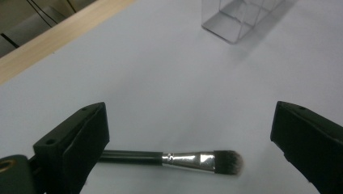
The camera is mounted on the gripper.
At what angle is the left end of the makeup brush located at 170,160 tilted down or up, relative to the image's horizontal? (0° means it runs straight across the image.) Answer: up by 3°
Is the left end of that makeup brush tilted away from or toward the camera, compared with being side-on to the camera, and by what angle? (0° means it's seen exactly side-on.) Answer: away by 6°
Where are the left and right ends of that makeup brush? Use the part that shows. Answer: 99,156 and 242,163
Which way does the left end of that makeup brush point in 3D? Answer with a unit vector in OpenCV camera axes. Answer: (-1.00, -0.02, 0.10)
